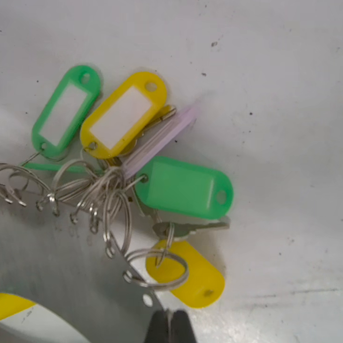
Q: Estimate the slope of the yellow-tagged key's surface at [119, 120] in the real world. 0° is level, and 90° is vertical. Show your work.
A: Normal (right, down, forward): x=-0.03, y=-0.06, z=-1.00
Up: x=-0.21, y=0.13, z=-0.97
Result: 15 deg
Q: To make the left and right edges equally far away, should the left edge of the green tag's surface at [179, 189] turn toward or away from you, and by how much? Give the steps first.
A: Normal (right, down, forward): x=-0.11, y=0.01, z=-0.99
Result: turn it 5 deg toward me
